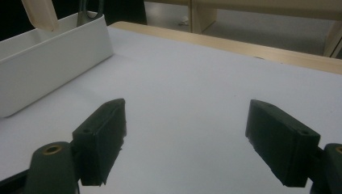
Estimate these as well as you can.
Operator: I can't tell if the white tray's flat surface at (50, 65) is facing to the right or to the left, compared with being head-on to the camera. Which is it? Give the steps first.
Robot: Normal (right, down, forward): x=0.79, y=0.38, z=-0.49
Result: Right.
